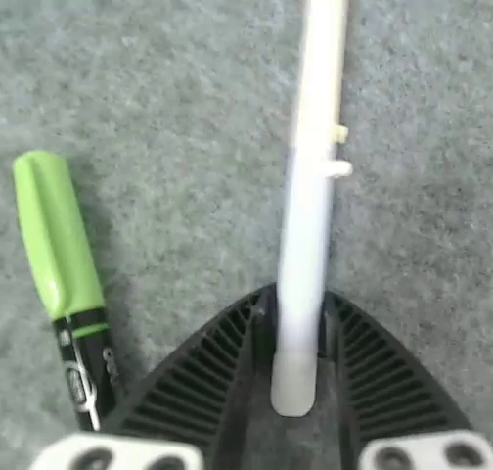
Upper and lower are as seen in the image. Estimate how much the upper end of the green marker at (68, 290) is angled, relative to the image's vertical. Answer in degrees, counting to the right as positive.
-16
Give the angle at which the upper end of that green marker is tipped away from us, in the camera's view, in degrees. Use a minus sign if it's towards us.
5
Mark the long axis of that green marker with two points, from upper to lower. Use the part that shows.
(29, 151) and (107, 426)
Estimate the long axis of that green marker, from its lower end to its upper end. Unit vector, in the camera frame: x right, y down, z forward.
(-0.28, -0.95, 0.09)
